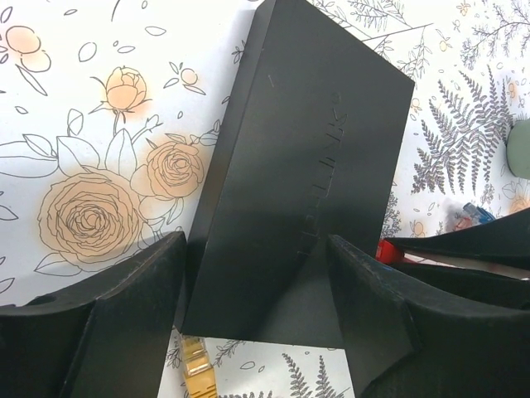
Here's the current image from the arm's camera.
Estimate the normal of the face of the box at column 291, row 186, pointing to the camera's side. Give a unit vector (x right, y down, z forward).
(0.46, 0.05, -0.89)
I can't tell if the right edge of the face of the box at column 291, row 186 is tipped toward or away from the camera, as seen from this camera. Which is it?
Away.
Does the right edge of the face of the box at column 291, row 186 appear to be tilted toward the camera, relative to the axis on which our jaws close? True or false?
False.
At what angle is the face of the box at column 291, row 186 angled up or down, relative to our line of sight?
Down by 1°.
